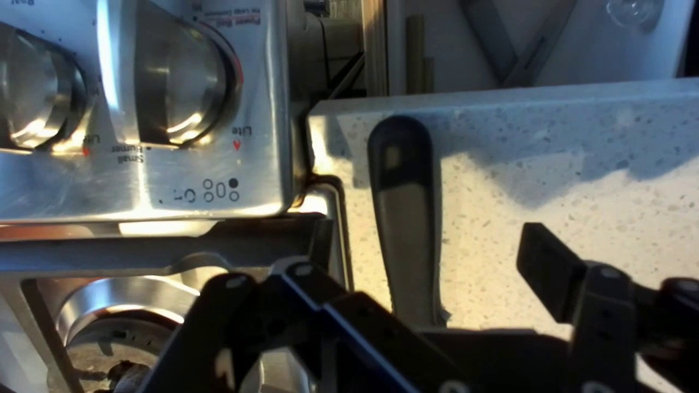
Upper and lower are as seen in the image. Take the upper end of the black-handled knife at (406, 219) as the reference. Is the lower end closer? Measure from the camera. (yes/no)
No

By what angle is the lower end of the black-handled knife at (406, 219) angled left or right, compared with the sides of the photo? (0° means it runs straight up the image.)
Right by 4 deg

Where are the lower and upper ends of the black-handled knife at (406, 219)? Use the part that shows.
(414, 327) and (398, 116)

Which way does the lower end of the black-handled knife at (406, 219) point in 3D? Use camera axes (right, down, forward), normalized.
[0.12, 0.91, 0.40]

